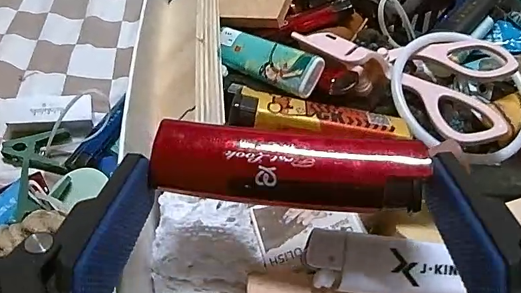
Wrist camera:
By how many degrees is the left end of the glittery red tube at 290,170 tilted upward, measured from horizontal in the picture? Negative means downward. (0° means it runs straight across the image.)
7
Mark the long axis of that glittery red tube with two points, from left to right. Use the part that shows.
151,149 and 430,182
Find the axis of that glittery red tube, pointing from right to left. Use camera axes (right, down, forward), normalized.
(-0.98, -0.13, 0.14)
